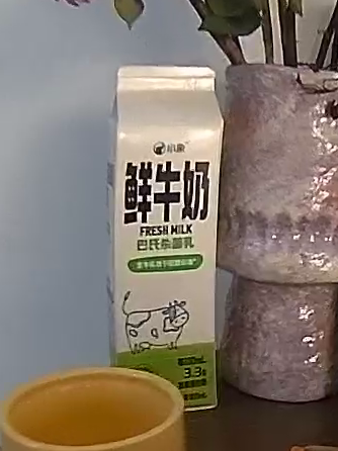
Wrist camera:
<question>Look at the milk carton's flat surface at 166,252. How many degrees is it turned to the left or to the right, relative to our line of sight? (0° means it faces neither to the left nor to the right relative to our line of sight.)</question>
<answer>9° right.</answer>
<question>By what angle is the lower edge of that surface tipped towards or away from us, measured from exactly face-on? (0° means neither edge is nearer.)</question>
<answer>12° away.</answer>
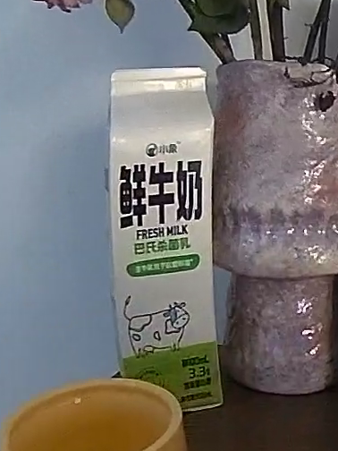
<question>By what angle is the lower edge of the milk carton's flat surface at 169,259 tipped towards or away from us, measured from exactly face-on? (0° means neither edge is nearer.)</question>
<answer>12° away.</answer>
